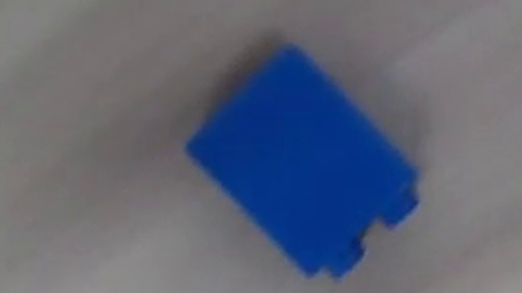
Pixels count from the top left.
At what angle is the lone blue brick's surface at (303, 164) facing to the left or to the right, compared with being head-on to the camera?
To the left by 4 deg.

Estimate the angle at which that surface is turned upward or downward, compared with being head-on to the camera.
Downward by 2 deg.

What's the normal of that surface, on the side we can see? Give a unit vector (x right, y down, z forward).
x=-0.12, y=0.02, z=-0.99

